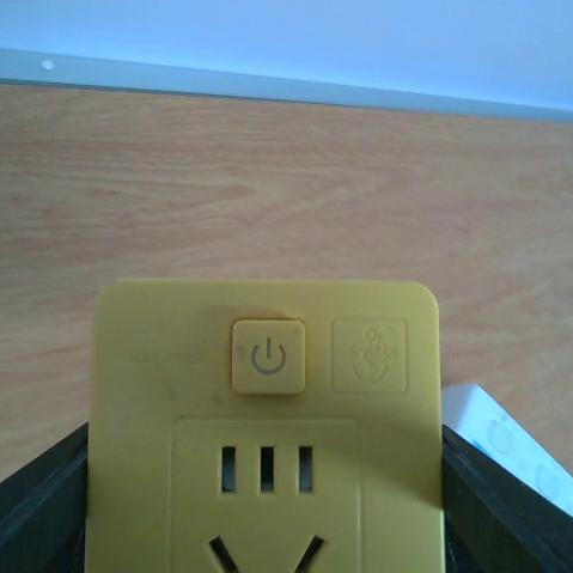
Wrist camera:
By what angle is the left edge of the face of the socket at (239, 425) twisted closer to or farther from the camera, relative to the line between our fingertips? closer by 3 deg
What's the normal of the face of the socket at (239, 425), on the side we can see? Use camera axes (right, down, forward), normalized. [0.09, -0.16, -0.98]
